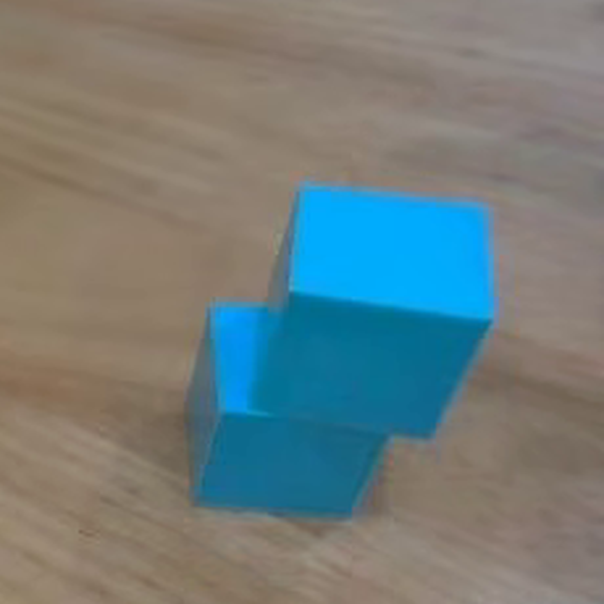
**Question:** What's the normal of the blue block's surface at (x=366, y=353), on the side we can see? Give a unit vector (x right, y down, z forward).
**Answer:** [-0.02, 0.65, -0.76]

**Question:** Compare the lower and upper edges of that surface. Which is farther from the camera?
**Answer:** the lower edge

